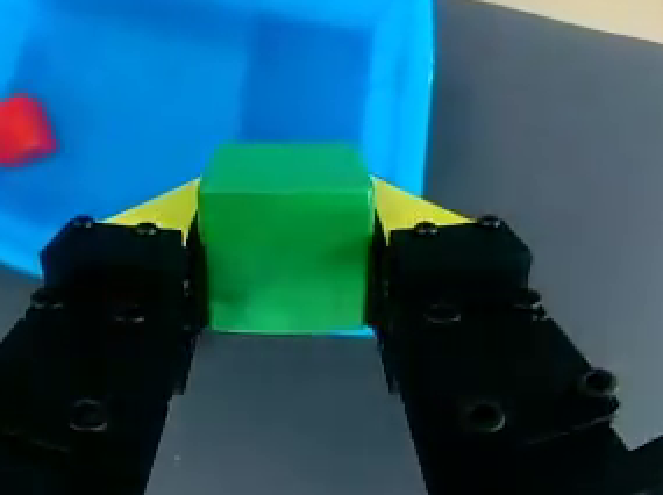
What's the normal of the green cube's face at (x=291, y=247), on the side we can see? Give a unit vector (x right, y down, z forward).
(0.14, 0.35, -0.92)
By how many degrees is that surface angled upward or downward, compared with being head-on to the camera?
21 degrees downward
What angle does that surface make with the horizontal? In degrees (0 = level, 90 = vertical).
16 degrees
